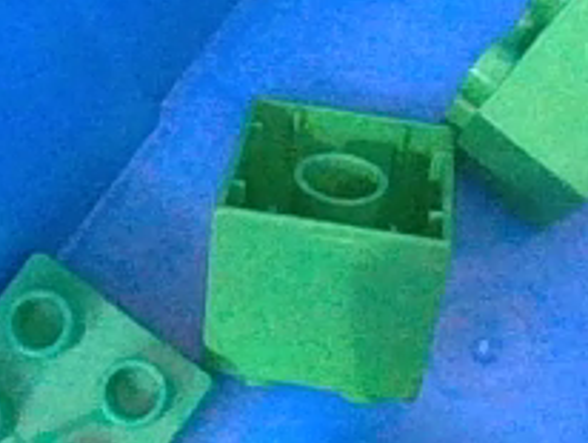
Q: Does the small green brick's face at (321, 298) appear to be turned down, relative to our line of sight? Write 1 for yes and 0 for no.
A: 1
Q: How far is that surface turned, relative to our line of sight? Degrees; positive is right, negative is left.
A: -8
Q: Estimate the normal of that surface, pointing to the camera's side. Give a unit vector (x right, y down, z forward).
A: (-0.14, 0.38, -0.92)
